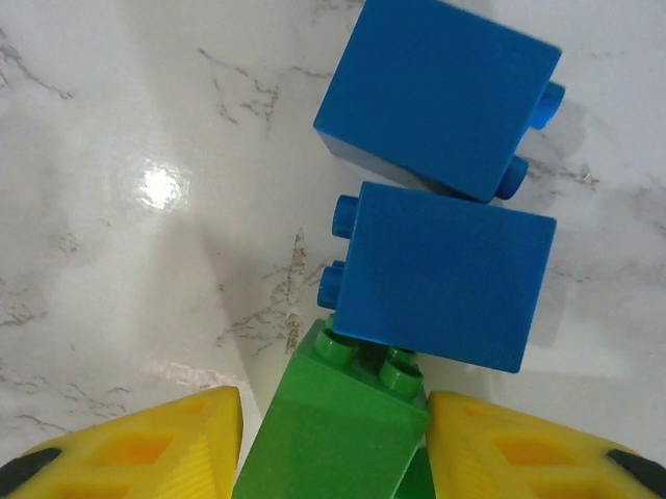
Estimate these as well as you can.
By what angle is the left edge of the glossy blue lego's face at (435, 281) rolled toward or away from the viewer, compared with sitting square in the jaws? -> 6 degrees away
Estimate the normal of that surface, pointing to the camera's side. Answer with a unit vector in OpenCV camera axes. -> [-0.12, 0.04, -0.99]
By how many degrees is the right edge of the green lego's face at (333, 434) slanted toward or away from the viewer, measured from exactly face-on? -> 8 degrees toward
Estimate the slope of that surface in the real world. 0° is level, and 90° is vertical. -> 1 degree
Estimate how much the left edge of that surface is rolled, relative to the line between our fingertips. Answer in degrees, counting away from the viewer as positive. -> 7
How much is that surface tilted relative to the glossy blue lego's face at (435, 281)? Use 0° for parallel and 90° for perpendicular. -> 1 degree
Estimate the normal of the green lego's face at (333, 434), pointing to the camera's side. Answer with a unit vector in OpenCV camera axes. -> [-0.13, 0.05, -0.99]
